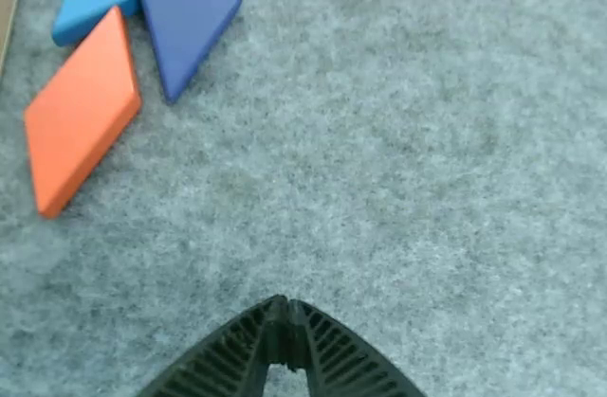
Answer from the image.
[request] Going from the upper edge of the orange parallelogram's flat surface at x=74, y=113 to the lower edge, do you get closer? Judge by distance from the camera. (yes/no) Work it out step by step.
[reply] Normal (right, down, forward): (0.05, -0.27, -0.96)
Result: yes
